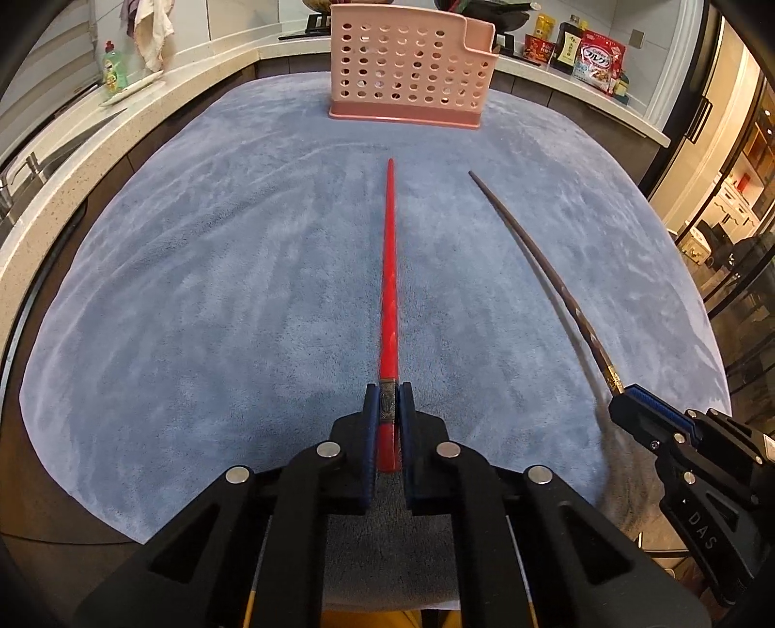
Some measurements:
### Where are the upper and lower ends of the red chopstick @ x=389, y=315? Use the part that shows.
x=390, y=158 and x=388, y=473

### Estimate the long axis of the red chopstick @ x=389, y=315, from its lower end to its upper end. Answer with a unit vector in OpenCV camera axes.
x=0.01, y=-0.83, z=0.56

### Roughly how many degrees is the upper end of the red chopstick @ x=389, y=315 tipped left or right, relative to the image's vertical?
0°

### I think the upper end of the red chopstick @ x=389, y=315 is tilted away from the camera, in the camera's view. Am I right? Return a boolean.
true

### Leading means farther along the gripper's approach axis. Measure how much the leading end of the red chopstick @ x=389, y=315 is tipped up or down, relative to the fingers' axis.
40° up

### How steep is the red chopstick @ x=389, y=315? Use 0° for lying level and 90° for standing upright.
4°

